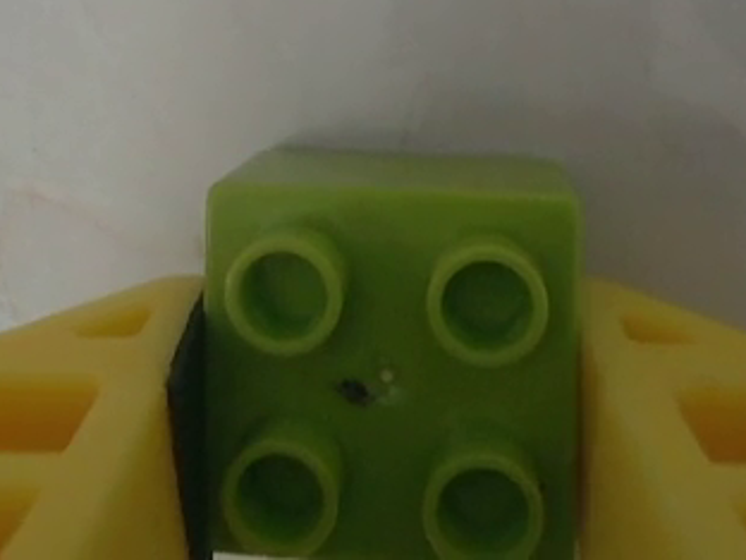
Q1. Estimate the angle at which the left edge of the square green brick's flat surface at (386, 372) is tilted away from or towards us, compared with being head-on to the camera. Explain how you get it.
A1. Normal (right, down, forward): x=-0.06, y=0.28, z=-0.96
Result: away from us by 3°

